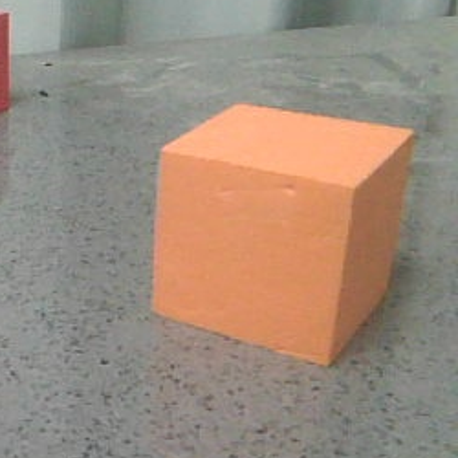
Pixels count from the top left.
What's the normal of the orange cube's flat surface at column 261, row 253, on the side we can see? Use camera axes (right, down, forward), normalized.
(-0.41, 0.35, -0.84)

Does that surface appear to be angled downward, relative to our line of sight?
Yep

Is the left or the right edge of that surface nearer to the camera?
Right

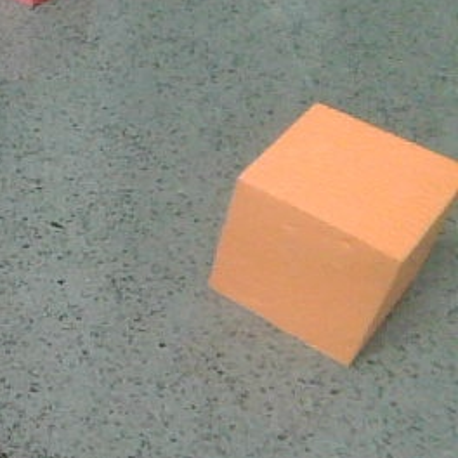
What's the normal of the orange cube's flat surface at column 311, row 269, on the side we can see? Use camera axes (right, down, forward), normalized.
(-0.51, 0.54, -0.67)

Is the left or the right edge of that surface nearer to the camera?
Right

